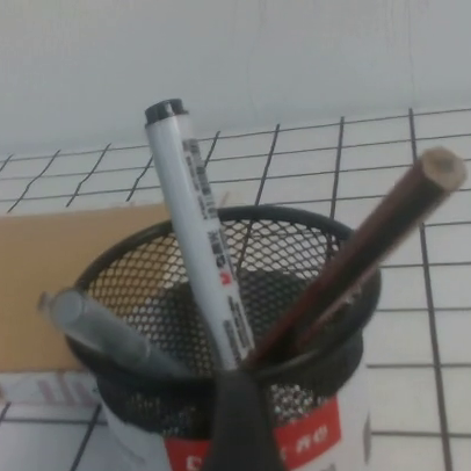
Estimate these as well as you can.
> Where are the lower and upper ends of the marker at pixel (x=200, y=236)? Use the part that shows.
(x=238, y=367) and (x=161, y=101)
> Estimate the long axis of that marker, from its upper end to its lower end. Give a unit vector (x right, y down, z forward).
[0.28, 0.96, -0.07]
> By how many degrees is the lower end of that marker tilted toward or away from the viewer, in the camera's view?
Toward by 5°.
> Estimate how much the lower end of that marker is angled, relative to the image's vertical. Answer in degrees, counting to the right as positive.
16
